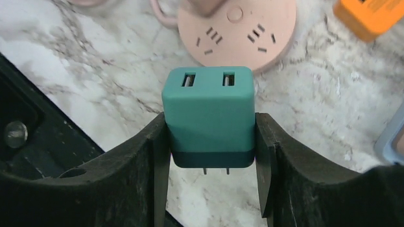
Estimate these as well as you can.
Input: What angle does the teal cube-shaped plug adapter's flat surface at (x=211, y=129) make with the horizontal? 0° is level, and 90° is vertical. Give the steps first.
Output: Normal (right, down, forward): [-0.07, 0.54, -0.84]
Up: [-0.28, 0.02, -0.96]
Result: 33 degrees
